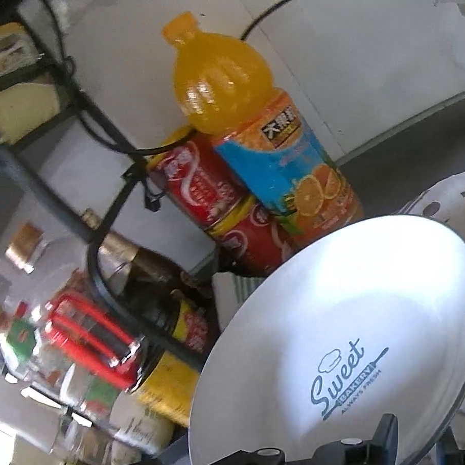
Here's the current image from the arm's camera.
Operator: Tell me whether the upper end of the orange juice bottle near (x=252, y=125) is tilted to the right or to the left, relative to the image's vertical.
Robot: Left
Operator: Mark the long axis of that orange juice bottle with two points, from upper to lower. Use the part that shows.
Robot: (x=170, y=21) and (x=338, y=234)
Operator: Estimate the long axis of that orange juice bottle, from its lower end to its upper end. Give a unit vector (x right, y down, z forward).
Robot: (-0.68, -0.69, -0.26)
